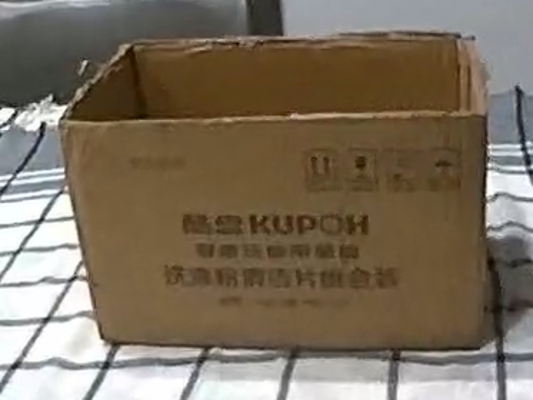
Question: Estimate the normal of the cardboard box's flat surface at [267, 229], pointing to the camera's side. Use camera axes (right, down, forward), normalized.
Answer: x=-0.16, y=0.48, z=-0.86

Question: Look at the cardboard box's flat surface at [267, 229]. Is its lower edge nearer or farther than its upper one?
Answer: Farther.

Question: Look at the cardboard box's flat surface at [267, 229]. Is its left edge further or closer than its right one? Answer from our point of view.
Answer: Further.

